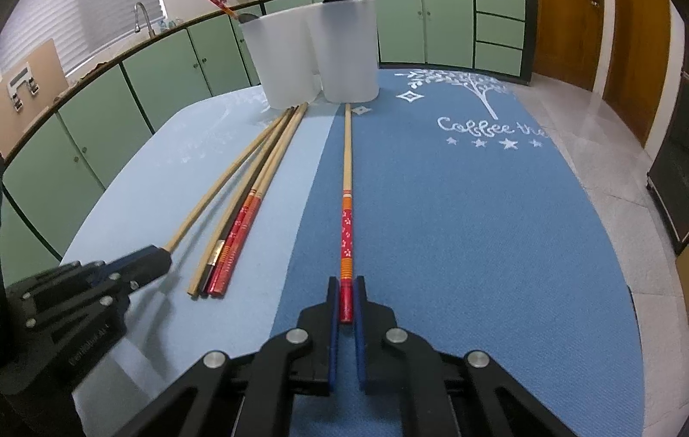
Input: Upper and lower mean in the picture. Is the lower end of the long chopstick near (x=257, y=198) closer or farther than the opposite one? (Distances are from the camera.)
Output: Closer
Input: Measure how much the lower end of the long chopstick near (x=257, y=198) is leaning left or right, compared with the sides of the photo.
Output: 24 degrees left
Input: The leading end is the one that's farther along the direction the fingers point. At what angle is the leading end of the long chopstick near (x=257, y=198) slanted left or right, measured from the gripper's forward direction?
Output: 9 degrees right
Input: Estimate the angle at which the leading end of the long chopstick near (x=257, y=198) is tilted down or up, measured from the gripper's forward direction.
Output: 36 degrees up
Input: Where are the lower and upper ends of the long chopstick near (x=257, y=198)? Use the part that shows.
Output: (x=218, y=298) and (x=306, y=103)
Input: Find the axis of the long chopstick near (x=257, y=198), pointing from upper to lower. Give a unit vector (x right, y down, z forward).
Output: (-0.12, 0.77, -0.63)
